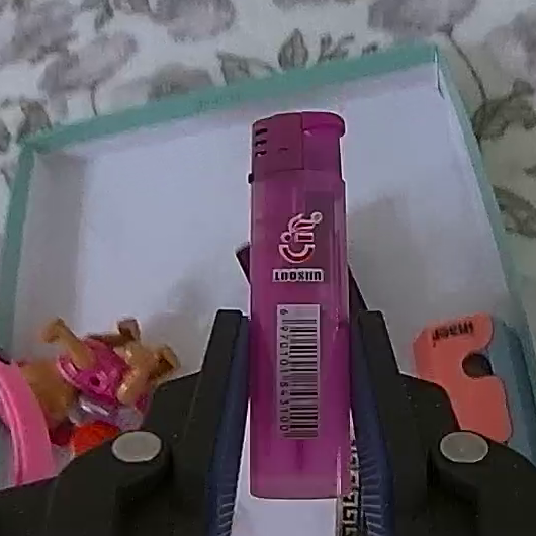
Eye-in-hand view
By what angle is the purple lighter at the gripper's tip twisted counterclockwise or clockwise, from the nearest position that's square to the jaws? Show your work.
Ends: upper (298, 111); lower (302, 501)
Axis, lower to upper (right, down, forward): (0.00, -0.97, 0.25)
Fingers: (0.03, -0.41, 0.91)
Result: 1° counterclockwise
